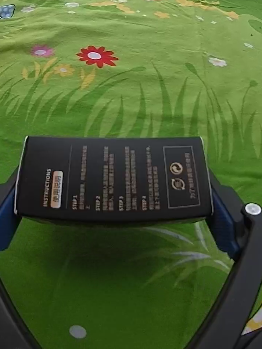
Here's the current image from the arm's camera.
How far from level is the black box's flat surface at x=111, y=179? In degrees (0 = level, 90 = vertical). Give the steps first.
Normal (right, down, forward): [0.09, -0.30, -0.95]
Up: [0.09, -0.36, -0.93]
Result: 3°

